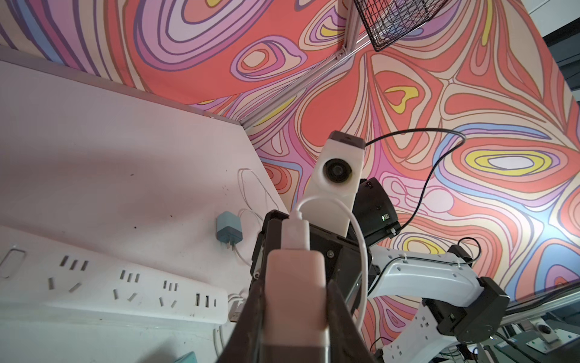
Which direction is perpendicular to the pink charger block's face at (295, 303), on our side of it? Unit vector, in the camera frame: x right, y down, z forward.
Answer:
[-0.02, -0.52, -0.85]
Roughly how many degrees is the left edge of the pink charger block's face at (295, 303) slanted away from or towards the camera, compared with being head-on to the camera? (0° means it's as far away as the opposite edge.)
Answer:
0°
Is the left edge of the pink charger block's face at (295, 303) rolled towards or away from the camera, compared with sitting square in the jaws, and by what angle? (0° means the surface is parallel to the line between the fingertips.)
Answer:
0°
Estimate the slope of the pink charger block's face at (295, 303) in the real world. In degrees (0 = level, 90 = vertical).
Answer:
64°
